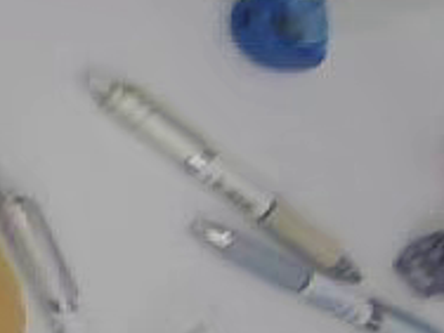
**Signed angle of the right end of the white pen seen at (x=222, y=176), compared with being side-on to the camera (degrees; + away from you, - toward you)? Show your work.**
Ends: right (x=359, y=278); left (x=87, y=74)
Axis, left to right (right, down, forward): x=0.76, y=0.58, z=0.29
Result: 17

